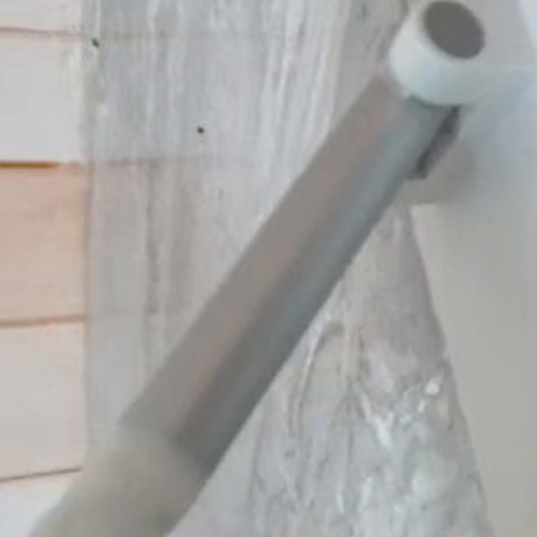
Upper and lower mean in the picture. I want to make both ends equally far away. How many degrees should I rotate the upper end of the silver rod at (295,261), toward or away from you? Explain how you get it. Ends: upper (416,82); lower (165,452)
Axis, lower to upper (right, down, forward): [0.50, -0.75, 0.43]
Result: Turn it 27° toward me
